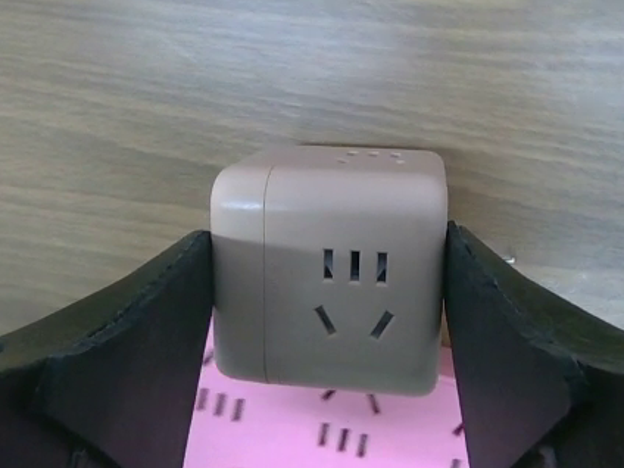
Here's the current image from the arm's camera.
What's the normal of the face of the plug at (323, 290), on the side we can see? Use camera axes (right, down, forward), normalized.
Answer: x=-0.19, y=0.26, z=-0.95
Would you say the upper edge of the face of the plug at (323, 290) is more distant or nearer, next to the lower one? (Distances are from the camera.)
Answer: nearer
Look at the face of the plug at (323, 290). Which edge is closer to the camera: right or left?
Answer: right
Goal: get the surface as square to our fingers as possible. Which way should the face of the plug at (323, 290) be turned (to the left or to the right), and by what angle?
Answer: turn it 9° right
